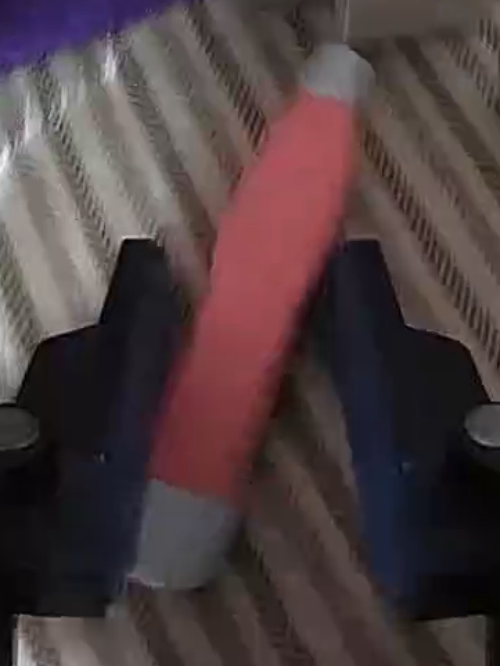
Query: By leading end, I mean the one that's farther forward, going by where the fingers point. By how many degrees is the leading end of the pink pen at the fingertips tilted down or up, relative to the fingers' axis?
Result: Up by 43°
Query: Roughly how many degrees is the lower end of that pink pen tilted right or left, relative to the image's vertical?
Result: Left by 18°
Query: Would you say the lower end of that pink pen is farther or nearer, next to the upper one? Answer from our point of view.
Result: Nearer
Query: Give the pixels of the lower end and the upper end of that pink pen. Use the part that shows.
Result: (159, 588) and (337, 45)
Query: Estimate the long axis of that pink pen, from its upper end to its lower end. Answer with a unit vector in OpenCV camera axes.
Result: [-0.30, 0.93, -0.22]
